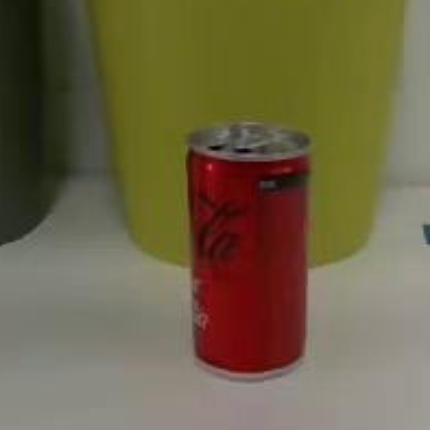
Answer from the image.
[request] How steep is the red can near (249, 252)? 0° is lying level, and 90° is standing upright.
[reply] 86 degrees
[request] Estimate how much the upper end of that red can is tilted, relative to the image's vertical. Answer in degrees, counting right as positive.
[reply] -4
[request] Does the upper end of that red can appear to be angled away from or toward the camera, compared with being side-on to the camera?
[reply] toward
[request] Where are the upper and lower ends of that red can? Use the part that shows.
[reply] (241, 123) and (257, 378)
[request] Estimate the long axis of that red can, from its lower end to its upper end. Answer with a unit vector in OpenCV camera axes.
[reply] [-0.07, -0.92, -0.38]
